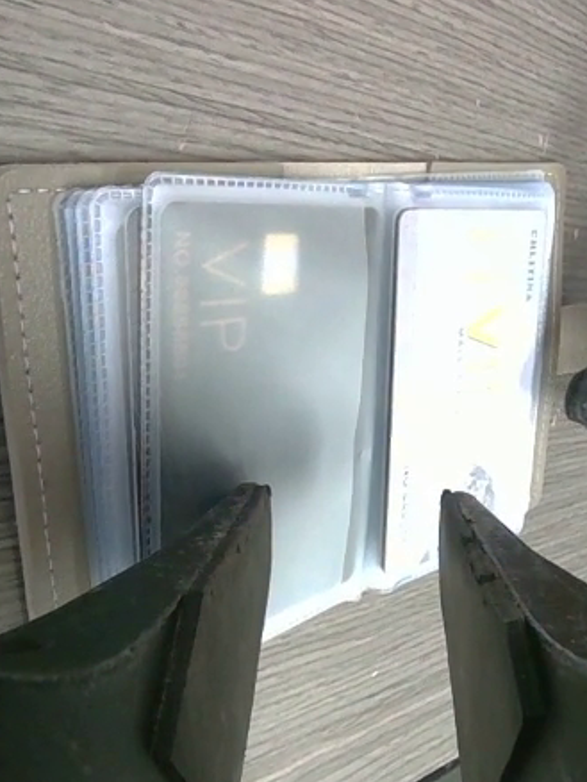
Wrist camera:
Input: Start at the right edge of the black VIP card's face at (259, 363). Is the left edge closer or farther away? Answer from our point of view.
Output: closer
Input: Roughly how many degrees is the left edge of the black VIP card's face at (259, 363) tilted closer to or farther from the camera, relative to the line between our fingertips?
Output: 42° closer
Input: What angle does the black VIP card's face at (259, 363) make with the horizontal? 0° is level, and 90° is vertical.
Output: 2°
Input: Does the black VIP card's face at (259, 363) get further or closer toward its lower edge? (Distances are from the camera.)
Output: further
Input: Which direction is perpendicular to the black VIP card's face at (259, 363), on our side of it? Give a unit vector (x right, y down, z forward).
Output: [0.60, 0.24, -0.76]
